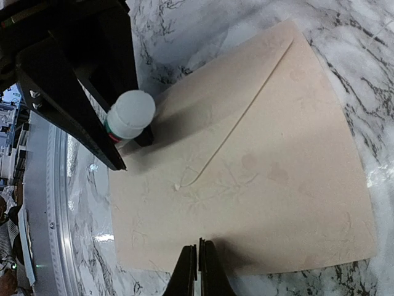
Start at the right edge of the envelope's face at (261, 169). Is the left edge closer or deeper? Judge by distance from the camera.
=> deeper
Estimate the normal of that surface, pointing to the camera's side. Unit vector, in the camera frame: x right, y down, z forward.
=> (-0.60, -0.16, -0.78)
